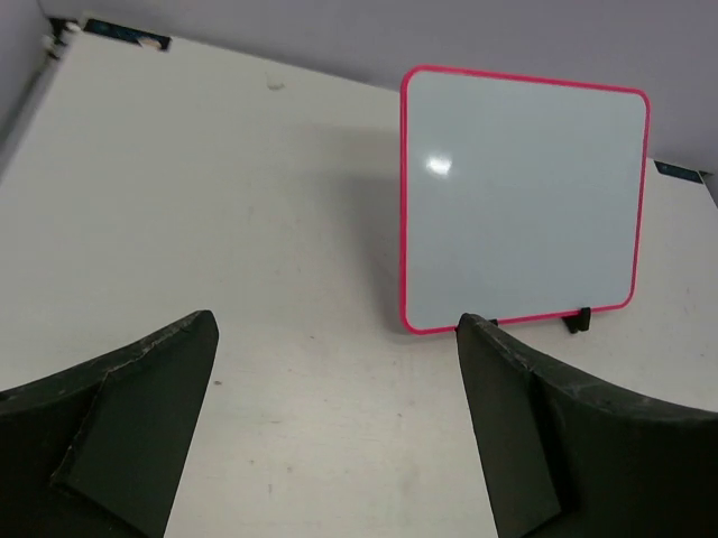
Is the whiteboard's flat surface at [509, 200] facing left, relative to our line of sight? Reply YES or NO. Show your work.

Normal (right, down, forward): [0.34, 0.12, -0.93]
Result: NO

